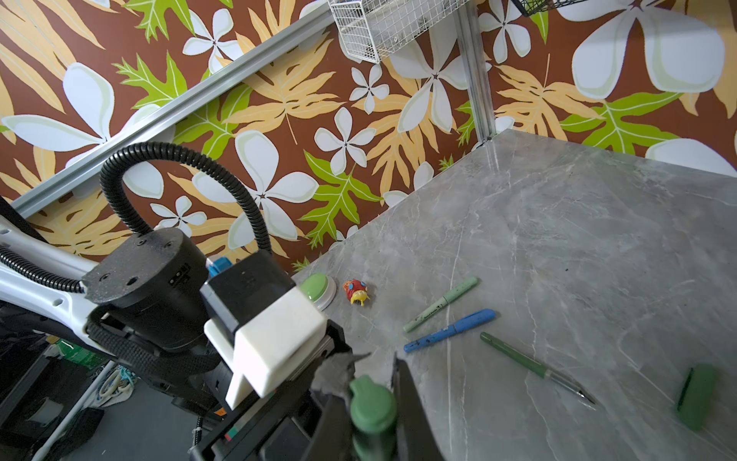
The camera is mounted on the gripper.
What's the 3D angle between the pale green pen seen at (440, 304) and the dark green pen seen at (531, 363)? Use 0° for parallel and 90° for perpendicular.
68 deg
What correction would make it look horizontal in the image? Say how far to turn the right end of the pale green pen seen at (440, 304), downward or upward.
turn it downward by 36 deg
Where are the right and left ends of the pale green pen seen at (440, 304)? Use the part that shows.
(476, 277) and (404, 330)
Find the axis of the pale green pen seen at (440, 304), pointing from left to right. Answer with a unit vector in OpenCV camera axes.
x=0.83, y=-0.56, z=0.02
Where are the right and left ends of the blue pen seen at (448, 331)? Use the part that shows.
(494, 311) and (404, 350)
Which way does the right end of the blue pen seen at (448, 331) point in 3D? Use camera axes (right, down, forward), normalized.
x=0.88, y=-0.44, z=-0.17
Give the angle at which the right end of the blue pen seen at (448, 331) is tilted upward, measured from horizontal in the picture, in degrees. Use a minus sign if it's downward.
24
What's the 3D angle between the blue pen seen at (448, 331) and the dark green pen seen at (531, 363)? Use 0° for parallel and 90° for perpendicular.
55 deg
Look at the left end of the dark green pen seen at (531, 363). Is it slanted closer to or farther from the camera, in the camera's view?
farther from the camera
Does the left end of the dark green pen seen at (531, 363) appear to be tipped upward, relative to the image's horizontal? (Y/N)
Y
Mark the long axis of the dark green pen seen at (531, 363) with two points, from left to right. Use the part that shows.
(480, 334) and (595, 401)
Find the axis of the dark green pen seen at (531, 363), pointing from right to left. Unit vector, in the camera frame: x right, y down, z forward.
x=-0.62, y=-0.23, z=0.75
